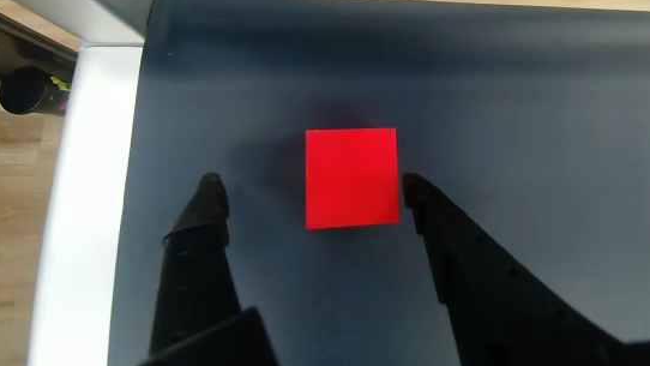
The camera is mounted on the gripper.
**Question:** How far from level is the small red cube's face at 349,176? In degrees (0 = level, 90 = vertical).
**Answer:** 2°

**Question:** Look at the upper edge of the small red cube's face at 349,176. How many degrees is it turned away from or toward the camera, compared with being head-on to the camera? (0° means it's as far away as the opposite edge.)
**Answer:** toward by 5°

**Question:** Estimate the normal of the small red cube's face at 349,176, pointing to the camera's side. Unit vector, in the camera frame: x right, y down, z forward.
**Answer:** x=0.04, y=0.11, z=-0.99

